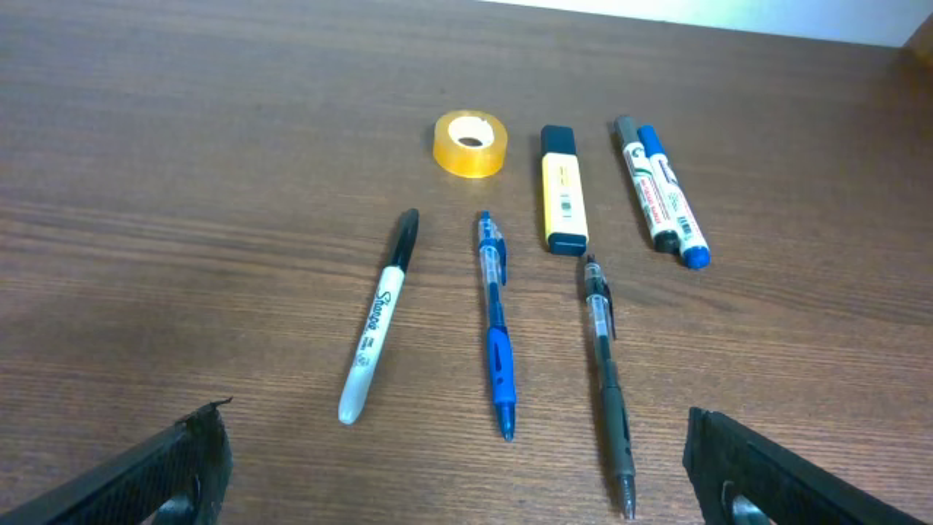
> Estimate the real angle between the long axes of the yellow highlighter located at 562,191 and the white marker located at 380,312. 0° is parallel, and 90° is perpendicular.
7°
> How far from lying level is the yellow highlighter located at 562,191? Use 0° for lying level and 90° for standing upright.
2°
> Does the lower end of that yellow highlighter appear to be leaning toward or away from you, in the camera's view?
toward
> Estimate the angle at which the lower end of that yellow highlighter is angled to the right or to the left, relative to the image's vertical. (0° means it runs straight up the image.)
6° right
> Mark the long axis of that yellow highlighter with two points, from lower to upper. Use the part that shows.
568,256 and 555,124
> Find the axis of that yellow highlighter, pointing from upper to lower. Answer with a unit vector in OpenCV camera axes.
[-0.05, 0.78, -0.62]
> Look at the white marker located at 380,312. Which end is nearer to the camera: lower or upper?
lower
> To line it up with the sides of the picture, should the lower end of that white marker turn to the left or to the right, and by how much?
turn it 19° right
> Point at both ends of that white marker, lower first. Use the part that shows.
343,423 and 415,209
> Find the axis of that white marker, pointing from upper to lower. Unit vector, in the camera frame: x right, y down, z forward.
[-0.16, 0.74, -0.65]
